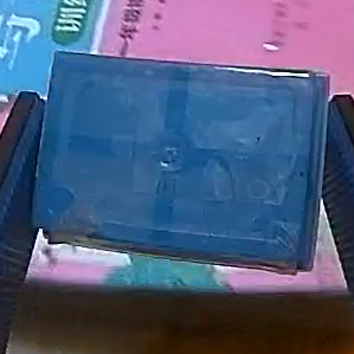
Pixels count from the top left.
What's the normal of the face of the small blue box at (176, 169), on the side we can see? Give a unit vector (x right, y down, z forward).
(-0.17, -0.11, -0.98)
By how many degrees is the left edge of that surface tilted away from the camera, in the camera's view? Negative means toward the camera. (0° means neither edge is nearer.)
10
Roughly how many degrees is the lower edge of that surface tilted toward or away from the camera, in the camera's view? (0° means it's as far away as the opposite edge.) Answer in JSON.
{"direction": "toward", "degrees": 7}
